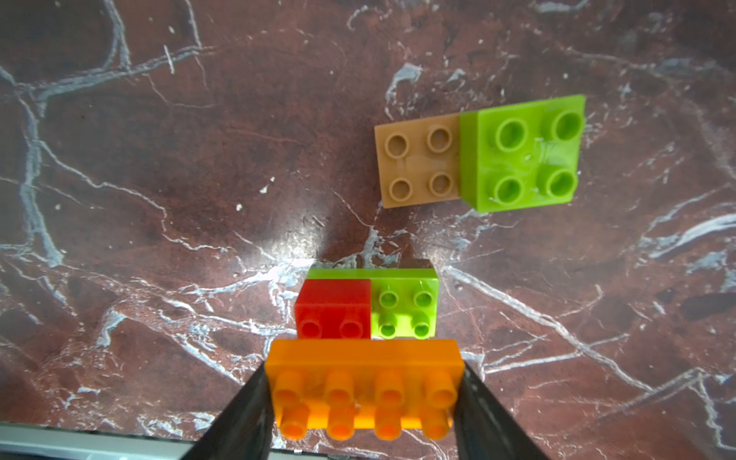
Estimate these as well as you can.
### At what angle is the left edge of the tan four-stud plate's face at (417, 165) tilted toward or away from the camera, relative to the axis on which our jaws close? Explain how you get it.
Normal (right, down, forward): x=-0.03, y=0.34, z=-0.94
Line between the fingertips: x=1.00, y=0.01, z=0.02
Result: Away from the camera by 3 degrees

